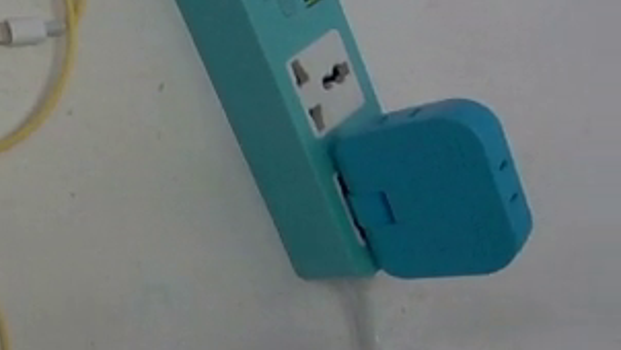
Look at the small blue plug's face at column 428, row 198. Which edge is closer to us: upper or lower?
Upper
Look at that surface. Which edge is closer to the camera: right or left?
Right
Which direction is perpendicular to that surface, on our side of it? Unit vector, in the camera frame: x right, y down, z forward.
[-0.49, 0.41, -0.77]
